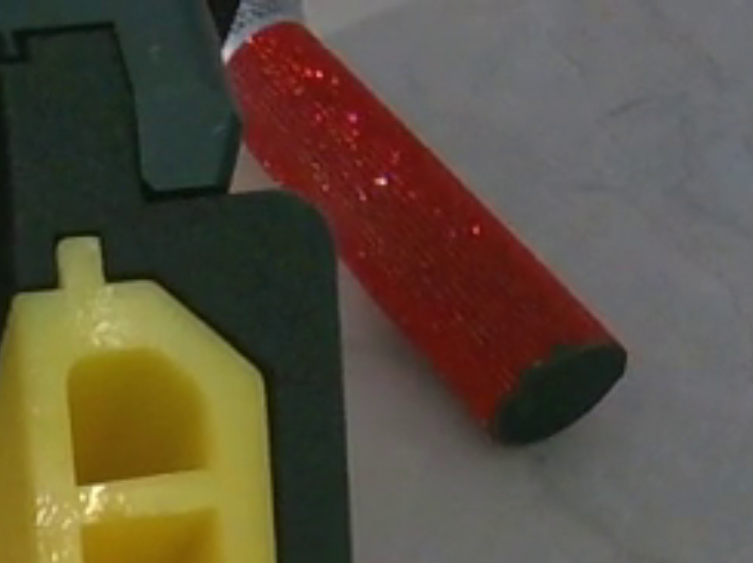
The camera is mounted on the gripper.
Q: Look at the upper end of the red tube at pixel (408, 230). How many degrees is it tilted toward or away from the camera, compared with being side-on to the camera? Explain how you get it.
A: Ends: upper (239, 45); lower (579, 418)
Axis, lower to upper (right, down, forward): [-0.52, -0.62, 0.59]
Result: 38° away from the camera
